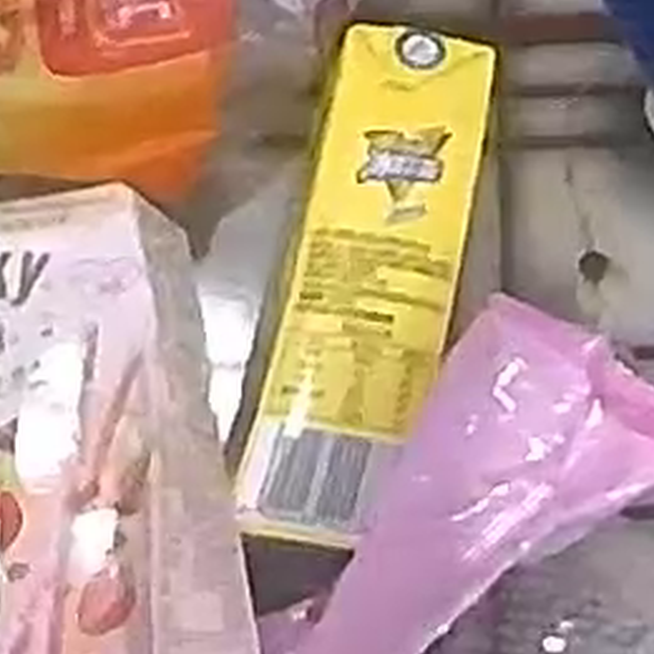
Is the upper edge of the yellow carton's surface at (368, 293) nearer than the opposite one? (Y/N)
N
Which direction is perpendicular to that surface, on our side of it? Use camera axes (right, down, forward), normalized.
(0.12, -0.36, -0.93)
